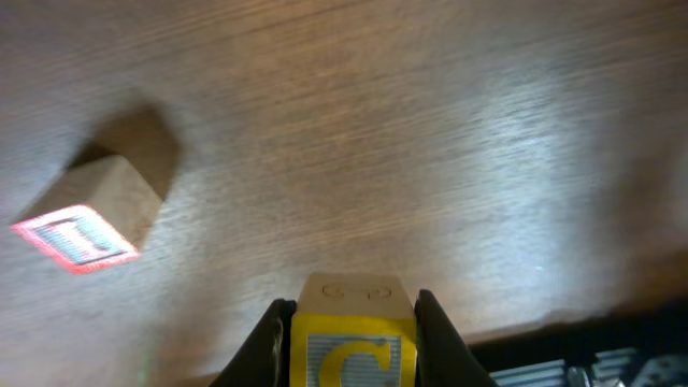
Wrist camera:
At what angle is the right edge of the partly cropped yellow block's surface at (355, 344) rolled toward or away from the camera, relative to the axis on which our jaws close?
away from the camera by 1°
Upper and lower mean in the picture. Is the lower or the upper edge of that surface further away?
the lower edge
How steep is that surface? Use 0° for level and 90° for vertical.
27°
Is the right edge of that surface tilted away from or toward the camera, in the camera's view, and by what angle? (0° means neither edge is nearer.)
away from the camera by 3°
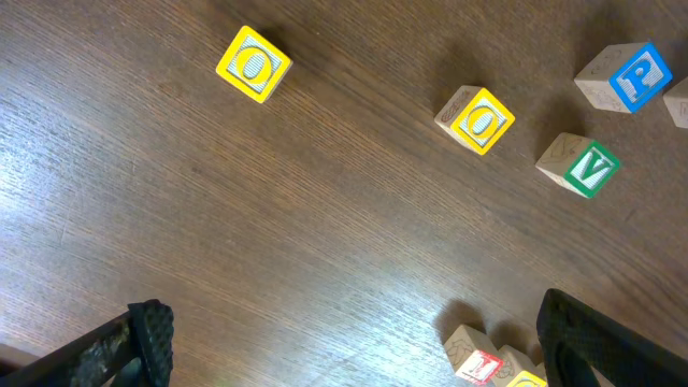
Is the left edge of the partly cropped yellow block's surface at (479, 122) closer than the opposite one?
yes
